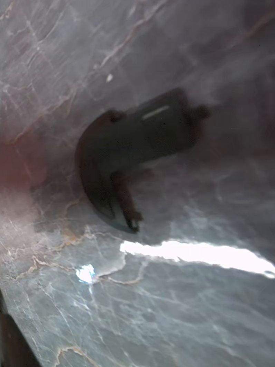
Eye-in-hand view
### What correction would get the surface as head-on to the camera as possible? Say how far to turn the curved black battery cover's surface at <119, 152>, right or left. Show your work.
Normal (right, down, forward): [-0.30, 0.22, -0.93]
Result: Turn it right by 20 degrees

